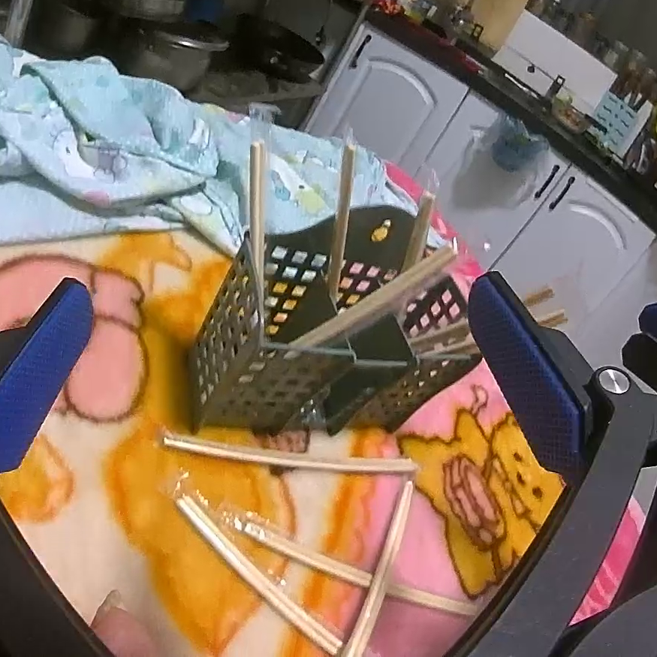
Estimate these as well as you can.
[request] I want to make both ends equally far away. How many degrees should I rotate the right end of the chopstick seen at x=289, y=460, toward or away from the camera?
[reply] Turn it 29 deg toward the camera
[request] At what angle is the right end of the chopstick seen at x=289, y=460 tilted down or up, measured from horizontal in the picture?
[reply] 6 deg down
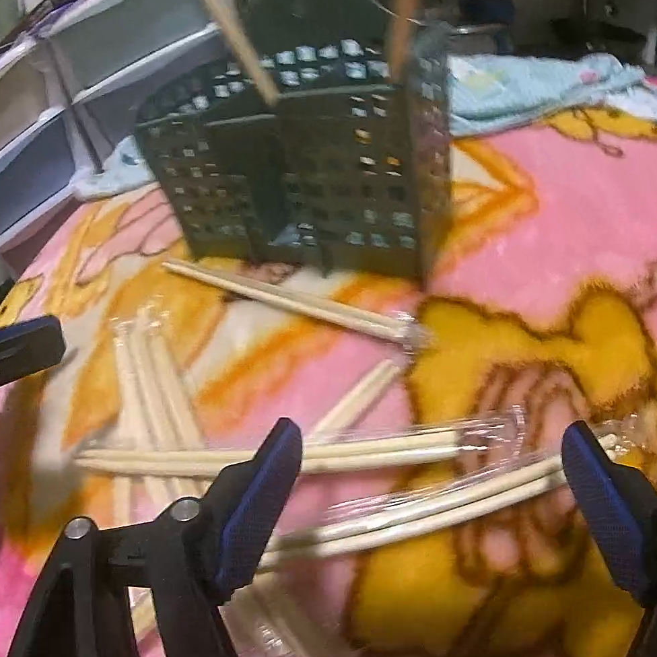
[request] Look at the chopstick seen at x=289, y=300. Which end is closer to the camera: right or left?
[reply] The right end
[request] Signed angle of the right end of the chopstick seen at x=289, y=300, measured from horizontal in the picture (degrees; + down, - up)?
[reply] 16
